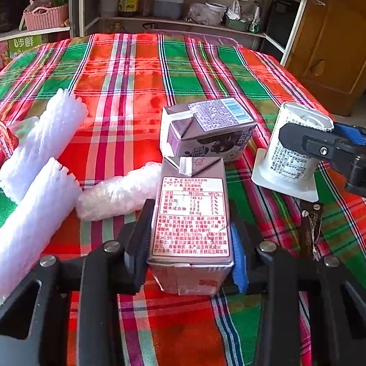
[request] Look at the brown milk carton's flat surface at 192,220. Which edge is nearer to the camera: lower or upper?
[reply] the lower edge
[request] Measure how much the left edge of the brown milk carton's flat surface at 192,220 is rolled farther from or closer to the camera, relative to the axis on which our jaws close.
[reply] farther from the camera by 1°
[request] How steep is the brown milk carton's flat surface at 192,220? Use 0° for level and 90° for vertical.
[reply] 10°
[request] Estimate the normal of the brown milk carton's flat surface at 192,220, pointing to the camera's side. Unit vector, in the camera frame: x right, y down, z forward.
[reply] (-0.02, -0.65, -0.76)
